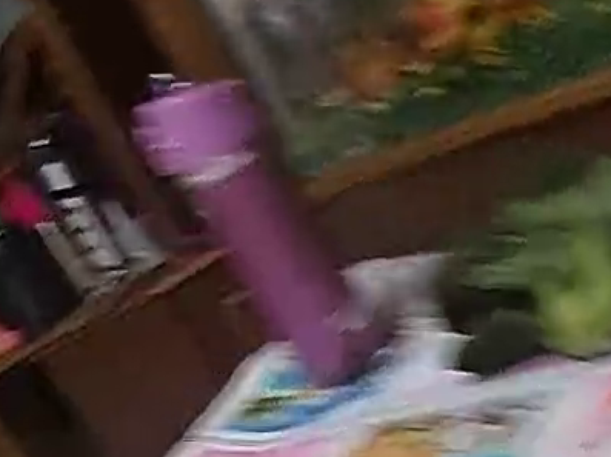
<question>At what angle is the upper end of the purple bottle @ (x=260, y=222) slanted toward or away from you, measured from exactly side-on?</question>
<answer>toward by 8°</answer>
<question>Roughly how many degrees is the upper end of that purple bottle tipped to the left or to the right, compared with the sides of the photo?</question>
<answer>left by 32°</answer>
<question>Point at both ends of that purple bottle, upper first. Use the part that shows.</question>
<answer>(x=167, y=71) and (x=355, y=375)</answer>
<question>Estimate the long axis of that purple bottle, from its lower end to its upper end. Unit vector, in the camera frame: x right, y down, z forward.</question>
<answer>[-0.51, -0.84, -0.16]</answer>
